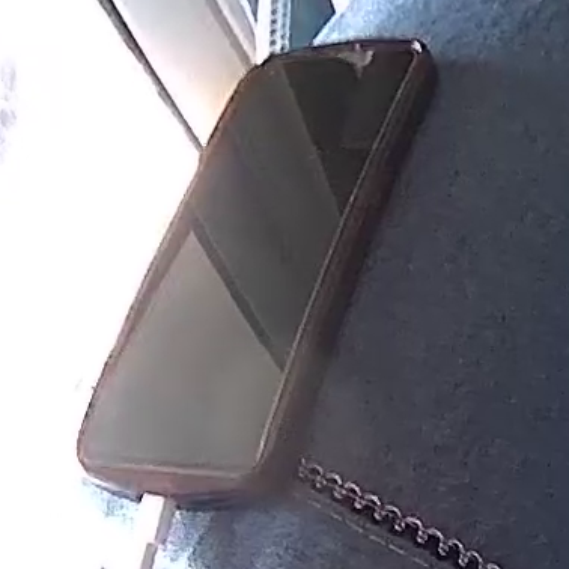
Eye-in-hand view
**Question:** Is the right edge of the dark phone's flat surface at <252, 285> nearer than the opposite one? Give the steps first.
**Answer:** Normal (right, down, forward): (-0.41, -0.61, -0.68)
Result: yes

